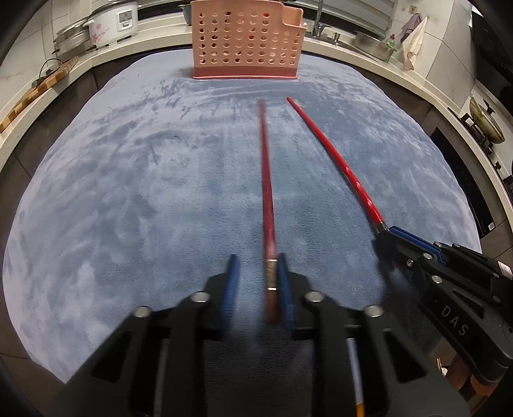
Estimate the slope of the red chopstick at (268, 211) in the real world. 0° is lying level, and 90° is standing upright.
0 deg
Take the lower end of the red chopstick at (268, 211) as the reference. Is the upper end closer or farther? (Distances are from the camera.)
Farther
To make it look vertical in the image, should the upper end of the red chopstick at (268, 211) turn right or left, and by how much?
Turn it 3 deg right
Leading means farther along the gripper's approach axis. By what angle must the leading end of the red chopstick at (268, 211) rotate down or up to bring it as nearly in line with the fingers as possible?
Turn it 44 deg down
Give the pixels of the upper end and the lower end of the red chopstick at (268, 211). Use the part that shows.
(261, 100) and (272, 322)
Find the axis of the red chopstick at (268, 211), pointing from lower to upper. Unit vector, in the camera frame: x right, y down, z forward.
[-0.01, -0.86, 0.52]
